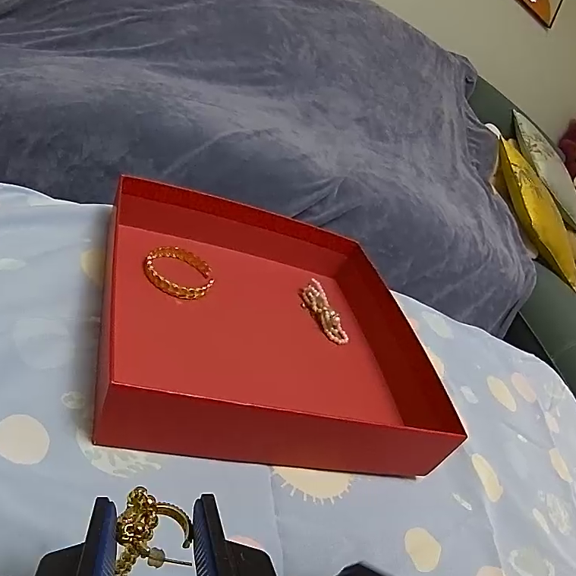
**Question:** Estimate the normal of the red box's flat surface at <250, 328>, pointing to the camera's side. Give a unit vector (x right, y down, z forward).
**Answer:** x=0.44, y=-0.76, z=-0.48

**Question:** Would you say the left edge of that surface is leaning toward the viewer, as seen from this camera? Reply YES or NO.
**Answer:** YES

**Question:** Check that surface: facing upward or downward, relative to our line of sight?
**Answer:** Up

